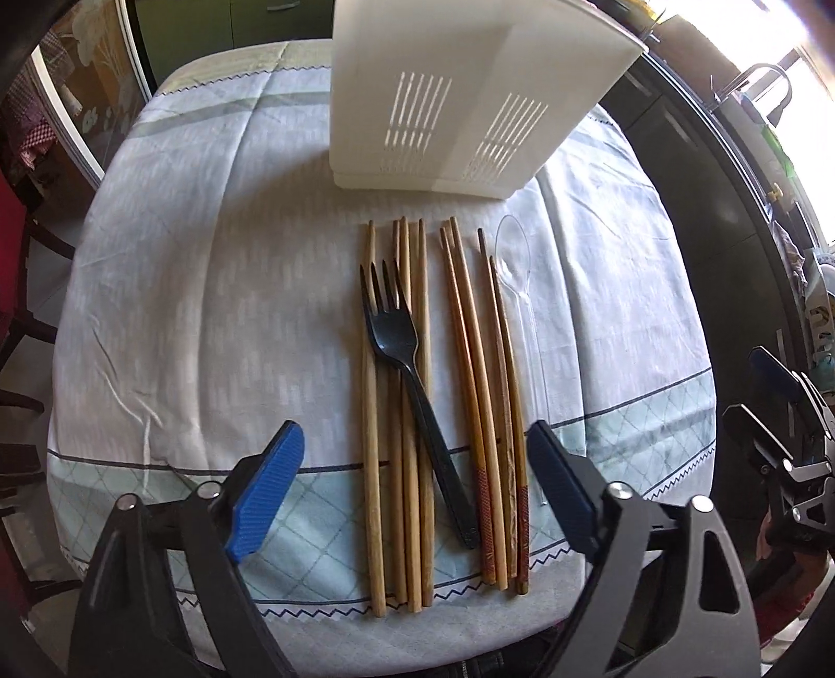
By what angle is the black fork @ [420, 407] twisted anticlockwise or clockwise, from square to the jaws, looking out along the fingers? anticlockwise by 22 degrees
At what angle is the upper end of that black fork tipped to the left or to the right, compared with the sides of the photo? left by 21 degrees
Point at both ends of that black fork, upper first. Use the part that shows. [368, 264] and [475, 547]
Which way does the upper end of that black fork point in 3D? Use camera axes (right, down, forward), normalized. [-0.35, -0.93, 0.11]
